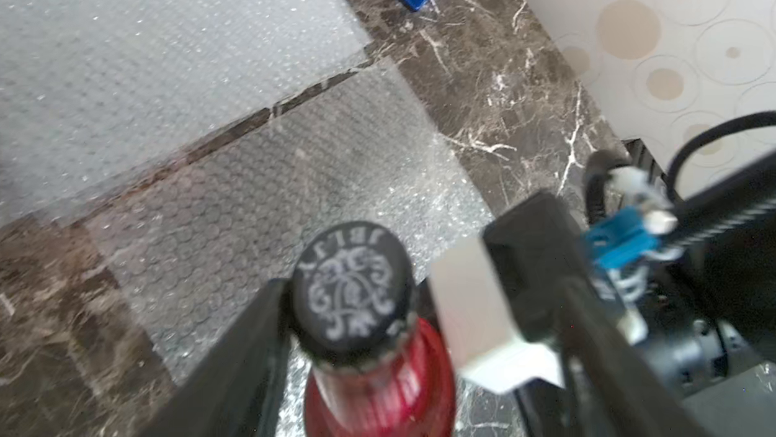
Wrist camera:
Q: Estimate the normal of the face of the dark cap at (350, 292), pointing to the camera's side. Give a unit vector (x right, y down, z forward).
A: x=-0.02, y=-0.35, z=-0.94
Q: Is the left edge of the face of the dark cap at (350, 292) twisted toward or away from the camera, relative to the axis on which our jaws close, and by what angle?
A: Toward the camera by 3 degrees
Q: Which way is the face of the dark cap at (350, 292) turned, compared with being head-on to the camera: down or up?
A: Up
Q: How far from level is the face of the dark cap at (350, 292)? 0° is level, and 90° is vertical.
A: 35 degrees
